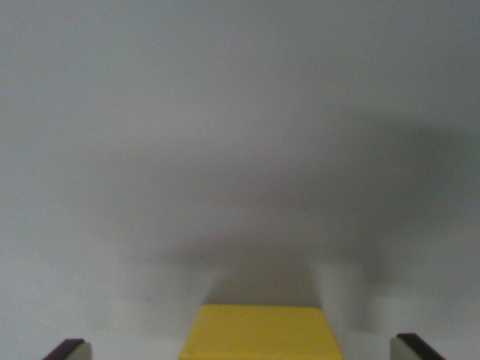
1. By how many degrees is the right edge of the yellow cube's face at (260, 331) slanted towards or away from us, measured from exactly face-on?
away from us by 5 deg
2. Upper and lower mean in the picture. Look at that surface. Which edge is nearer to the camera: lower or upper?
the lower edge
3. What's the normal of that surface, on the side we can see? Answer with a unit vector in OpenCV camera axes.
x=0.03, y=-1.00, z=-0.06
